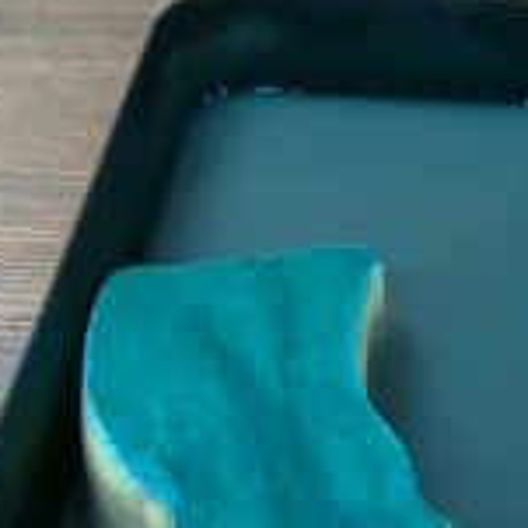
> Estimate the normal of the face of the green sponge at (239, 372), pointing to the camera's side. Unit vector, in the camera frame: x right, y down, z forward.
x=0.00, y=-0.65, z=-0.76
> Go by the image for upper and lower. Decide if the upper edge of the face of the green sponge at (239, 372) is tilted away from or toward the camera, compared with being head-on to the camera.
Away
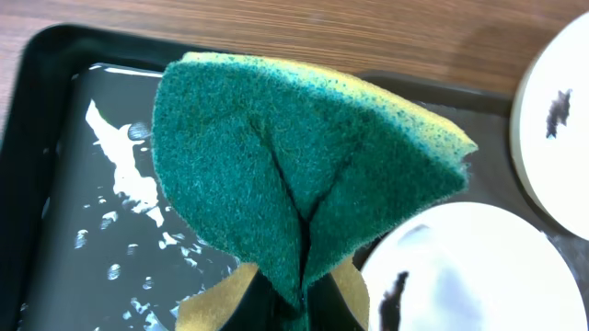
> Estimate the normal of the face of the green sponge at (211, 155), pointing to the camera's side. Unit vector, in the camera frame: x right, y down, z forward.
x=-0.14, y=0.37, z=-0.92
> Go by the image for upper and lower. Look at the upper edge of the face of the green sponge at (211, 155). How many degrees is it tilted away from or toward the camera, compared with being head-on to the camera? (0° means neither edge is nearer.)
22 degrees toward
